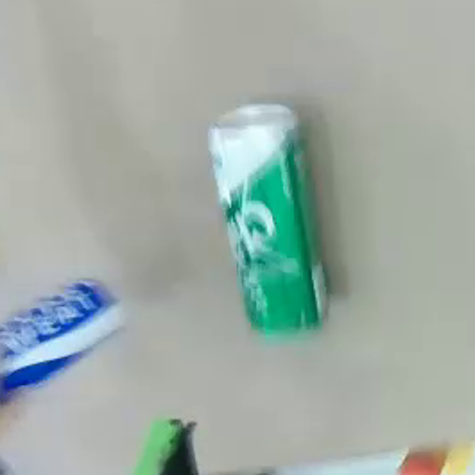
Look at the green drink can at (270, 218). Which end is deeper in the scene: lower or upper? lower
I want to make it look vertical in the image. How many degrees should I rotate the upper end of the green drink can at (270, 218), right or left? turn it 10° right
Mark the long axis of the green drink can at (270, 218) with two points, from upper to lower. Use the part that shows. (252, 105) and (291, 332)
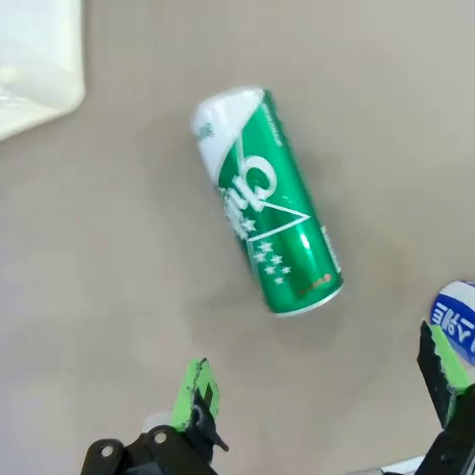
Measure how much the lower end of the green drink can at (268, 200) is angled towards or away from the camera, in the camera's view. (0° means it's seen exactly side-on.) 1° away
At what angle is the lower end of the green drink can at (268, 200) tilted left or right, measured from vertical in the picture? 23° right
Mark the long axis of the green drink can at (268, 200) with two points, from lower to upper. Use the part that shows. (312, 308) and (223, 93)
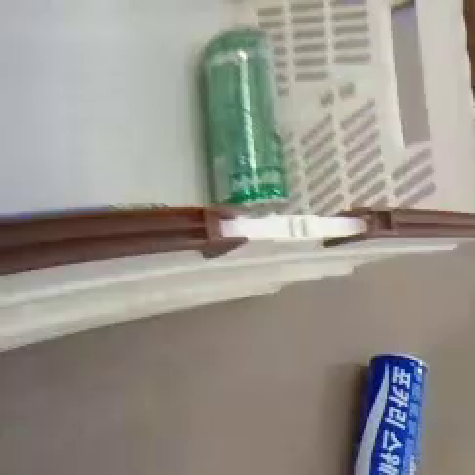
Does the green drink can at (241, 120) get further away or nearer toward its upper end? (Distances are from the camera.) further away
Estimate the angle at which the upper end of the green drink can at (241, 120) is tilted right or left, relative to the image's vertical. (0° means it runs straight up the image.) 7° left
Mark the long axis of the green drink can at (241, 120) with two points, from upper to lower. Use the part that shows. (231, 29) and (255, 210)
